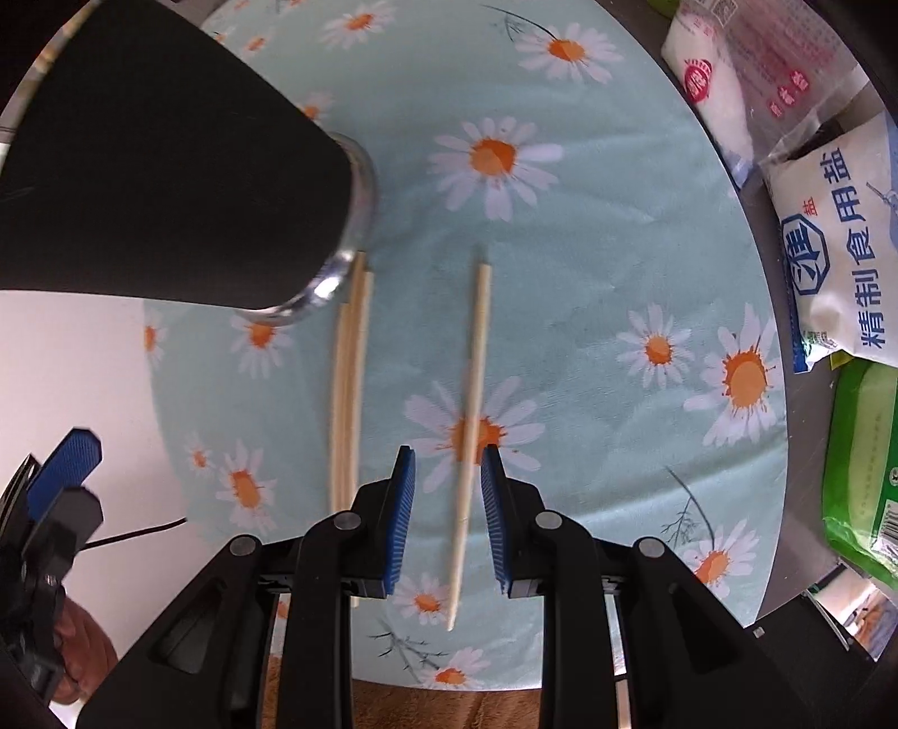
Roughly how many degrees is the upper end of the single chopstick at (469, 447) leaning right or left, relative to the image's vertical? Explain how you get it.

Ends: upper (484, 261); lower (447, 630)
Result: 6 degrees right

